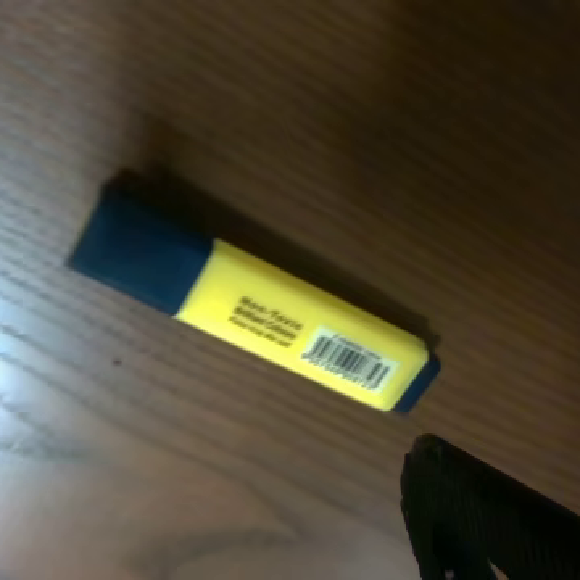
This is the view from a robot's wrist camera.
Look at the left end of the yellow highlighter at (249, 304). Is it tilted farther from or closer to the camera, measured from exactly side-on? closer
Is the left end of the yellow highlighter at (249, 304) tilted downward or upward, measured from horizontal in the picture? up
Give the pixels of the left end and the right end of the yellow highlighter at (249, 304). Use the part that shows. (87, 223) and (427, 392)
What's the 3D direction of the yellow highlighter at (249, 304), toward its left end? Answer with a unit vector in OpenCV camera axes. (-0.80, -0.42, -0.43)
